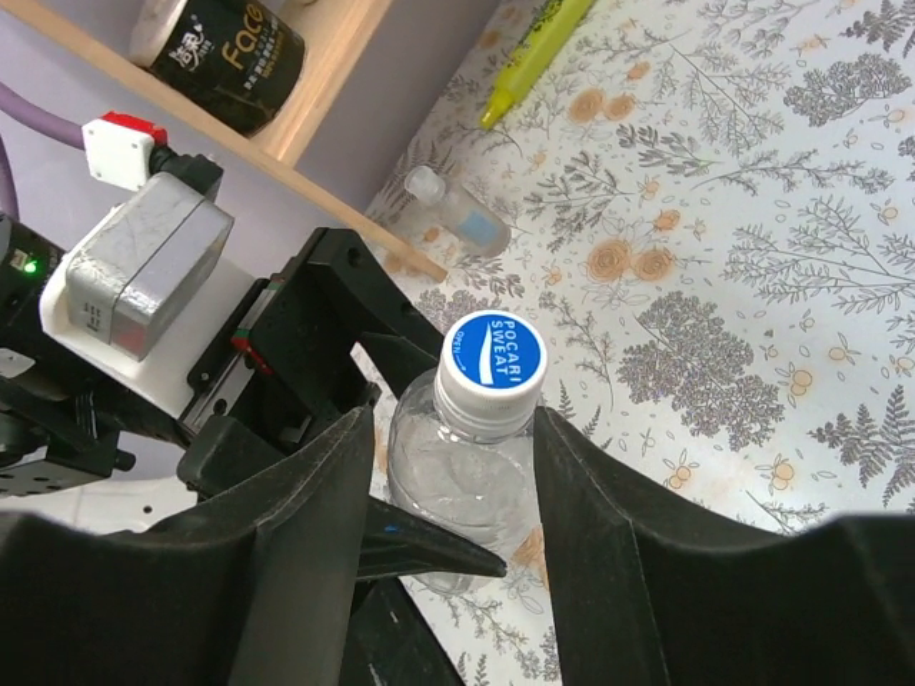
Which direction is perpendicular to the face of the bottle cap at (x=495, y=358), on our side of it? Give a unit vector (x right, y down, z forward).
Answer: x=0.06, y=-0.55, z=-0.83
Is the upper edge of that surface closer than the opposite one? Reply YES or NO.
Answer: NO
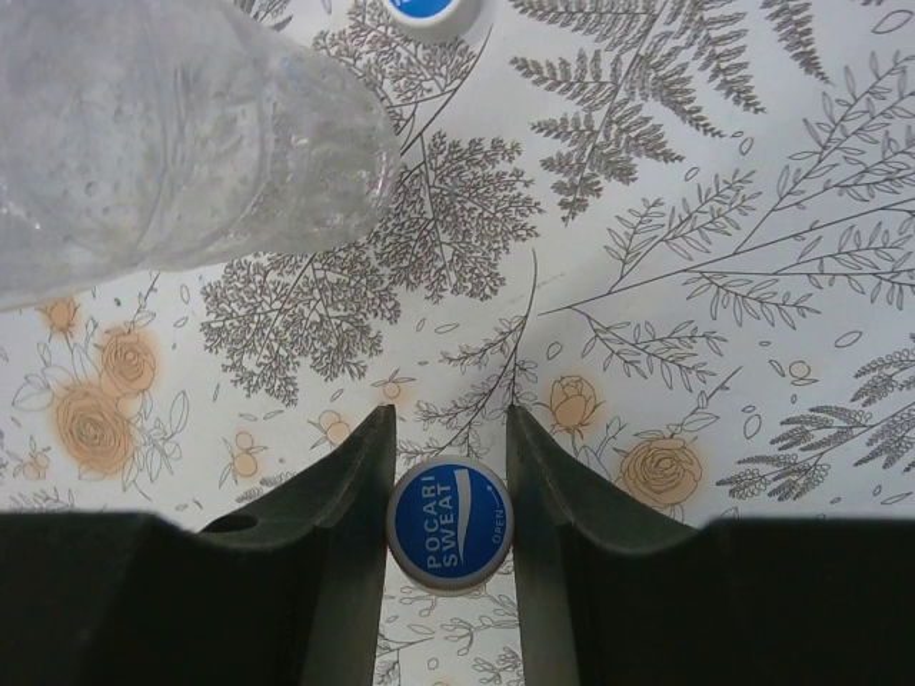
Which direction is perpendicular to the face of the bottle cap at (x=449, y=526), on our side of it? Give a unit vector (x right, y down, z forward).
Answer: x=0.04, y=-0.25, z=-0.97
